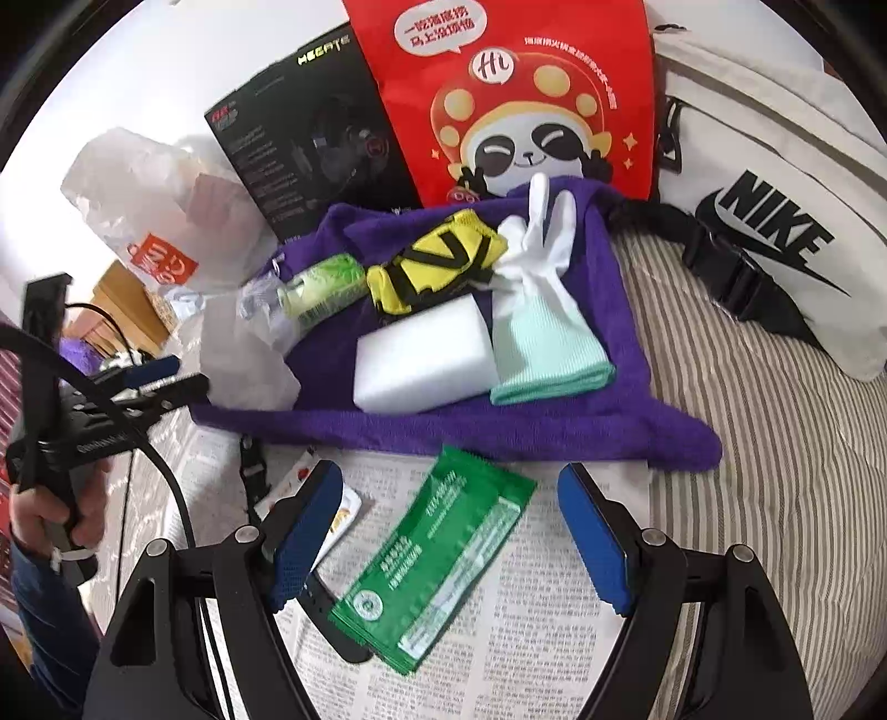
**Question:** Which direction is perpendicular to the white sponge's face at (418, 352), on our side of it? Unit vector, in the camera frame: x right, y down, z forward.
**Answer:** x=-0.39, y=-0.53, z=-0.76

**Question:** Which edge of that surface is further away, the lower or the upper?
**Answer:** the upper edge

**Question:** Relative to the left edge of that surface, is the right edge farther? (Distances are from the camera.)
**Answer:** nope

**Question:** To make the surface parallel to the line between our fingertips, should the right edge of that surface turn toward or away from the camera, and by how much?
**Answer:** turn it away from the camera by 22 degrees

